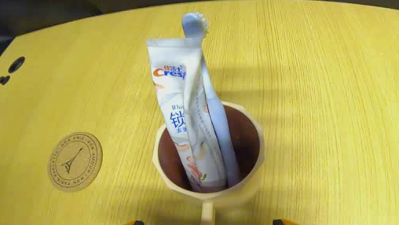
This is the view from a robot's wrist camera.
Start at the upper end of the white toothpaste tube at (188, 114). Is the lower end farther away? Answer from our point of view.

yep

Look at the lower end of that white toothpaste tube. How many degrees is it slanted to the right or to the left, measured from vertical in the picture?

right by 16 degrees

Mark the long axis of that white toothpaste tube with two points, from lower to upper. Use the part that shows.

(211, 192) and (167, 36)

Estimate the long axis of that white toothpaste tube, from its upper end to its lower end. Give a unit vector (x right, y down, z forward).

[0.21, 0.91, 0.37]

